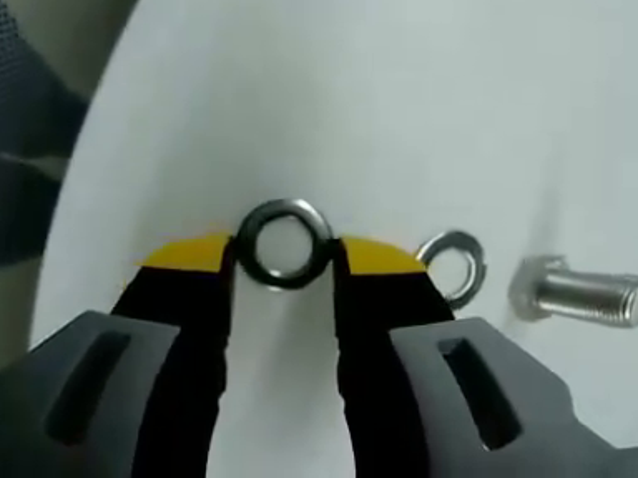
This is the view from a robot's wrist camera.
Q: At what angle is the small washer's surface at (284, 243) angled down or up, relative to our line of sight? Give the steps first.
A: Normal (right, down, forward): (0.11, 0.11, -0.99)
Result: 7 deg down.
